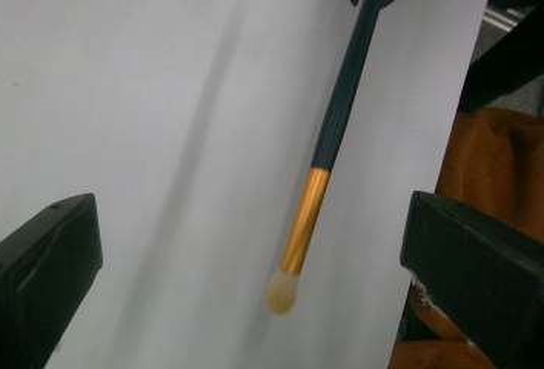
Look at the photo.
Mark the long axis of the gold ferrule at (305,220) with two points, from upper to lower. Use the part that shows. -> (321,168) and (289,272)
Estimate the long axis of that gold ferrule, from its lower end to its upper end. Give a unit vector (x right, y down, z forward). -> (0.29, -0.96, 0.04)
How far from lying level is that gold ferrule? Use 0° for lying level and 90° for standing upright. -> 12 deg.
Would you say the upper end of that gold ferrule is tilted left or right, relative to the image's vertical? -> Right.
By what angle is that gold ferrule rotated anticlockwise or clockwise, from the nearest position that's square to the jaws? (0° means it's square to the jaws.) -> 18 deg clockwise.
